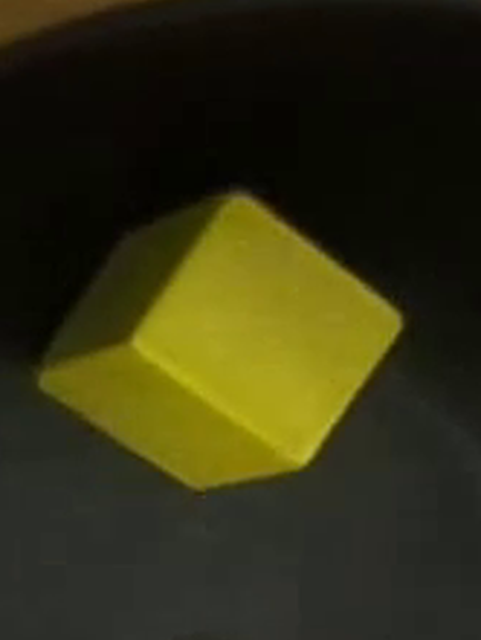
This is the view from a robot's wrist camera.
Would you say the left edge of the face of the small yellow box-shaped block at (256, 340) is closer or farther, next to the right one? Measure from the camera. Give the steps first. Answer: Normal (right, down, forward): (0.34, 0.08, -0.94)
Result: Closer.
